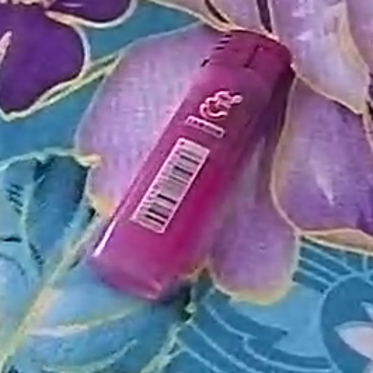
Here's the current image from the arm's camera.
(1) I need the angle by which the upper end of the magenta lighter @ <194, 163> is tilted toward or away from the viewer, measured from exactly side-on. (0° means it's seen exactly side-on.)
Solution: away from the viewer by 31°
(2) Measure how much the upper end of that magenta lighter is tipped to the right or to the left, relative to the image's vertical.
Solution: to the right by 27°
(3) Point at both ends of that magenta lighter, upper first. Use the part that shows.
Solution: <261, 33> and <128, 294>
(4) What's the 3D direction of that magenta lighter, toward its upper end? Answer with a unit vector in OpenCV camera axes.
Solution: (0.40, -0.79, 0.47)
